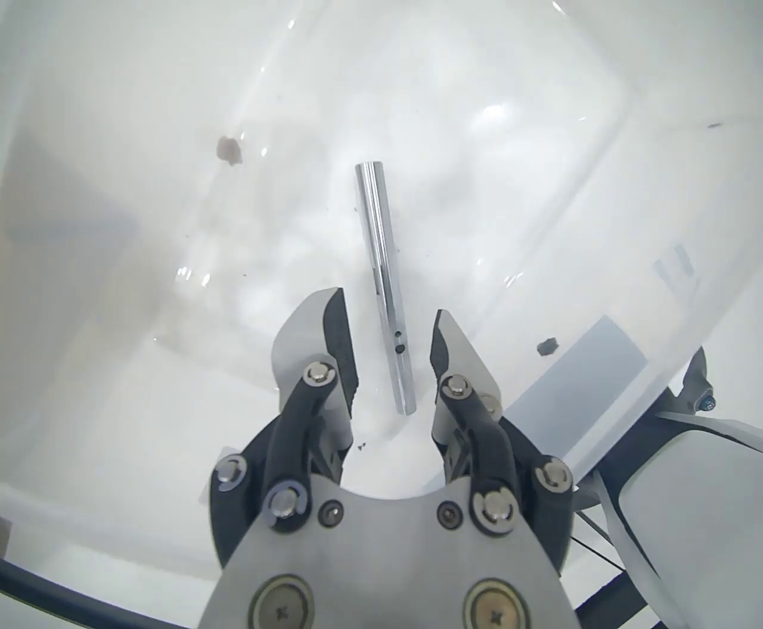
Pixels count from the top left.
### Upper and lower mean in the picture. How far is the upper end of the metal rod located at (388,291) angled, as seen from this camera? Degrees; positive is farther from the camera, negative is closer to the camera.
-17

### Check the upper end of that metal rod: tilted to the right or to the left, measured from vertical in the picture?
To the left.

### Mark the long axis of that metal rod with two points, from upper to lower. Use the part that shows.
(367,161) and (407,415)

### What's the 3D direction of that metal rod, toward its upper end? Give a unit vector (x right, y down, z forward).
(-0.16, -0.94, -0.31)

